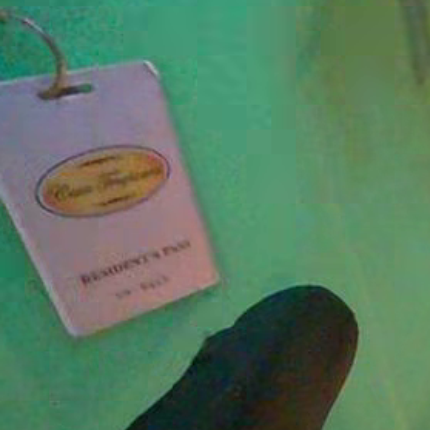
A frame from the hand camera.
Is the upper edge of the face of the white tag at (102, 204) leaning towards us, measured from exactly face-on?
Yes

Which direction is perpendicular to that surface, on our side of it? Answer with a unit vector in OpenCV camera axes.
(0.11, 0.37, -0.92)

